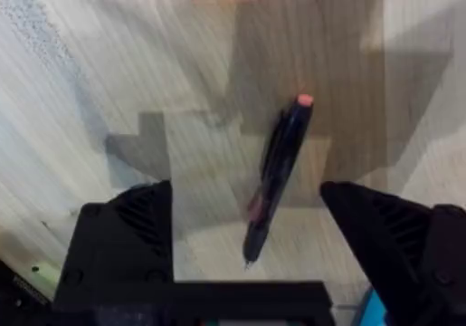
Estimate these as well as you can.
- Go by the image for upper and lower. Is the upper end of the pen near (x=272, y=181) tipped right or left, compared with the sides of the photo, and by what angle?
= 18 degrees right
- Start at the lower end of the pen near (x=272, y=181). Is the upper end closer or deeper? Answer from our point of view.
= closer
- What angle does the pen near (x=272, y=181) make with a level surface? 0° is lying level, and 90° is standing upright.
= 1 degree
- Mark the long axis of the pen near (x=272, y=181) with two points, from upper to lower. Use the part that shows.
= (x=300, y=93) and (x=245, y=267)
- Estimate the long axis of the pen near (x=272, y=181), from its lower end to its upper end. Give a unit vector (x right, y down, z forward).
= (0.16, -0.78, -0.61)
